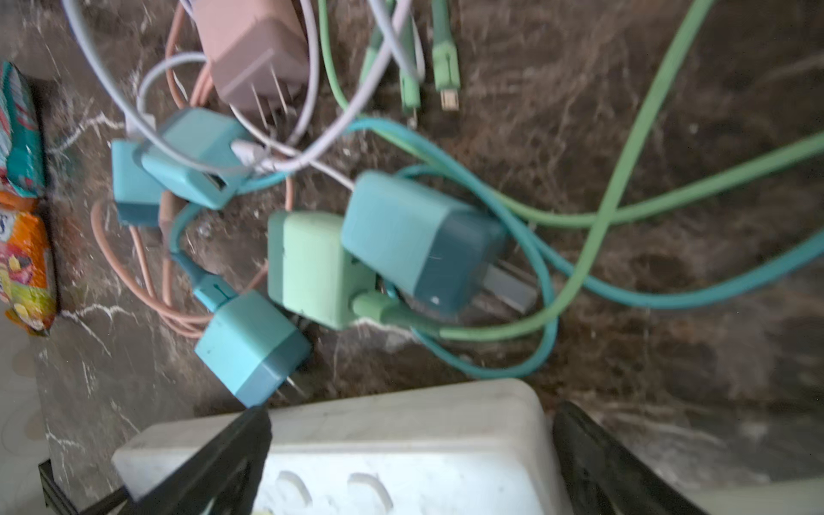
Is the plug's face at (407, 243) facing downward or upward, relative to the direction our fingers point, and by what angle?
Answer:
Upward by 20°.
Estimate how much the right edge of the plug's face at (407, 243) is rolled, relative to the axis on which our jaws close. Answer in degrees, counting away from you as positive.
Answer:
-28
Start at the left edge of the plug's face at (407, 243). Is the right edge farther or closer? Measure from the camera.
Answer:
Closer.
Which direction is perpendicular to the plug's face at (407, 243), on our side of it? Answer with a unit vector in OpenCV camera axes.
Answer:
x=-0.45, y=0.11, z=-0.88
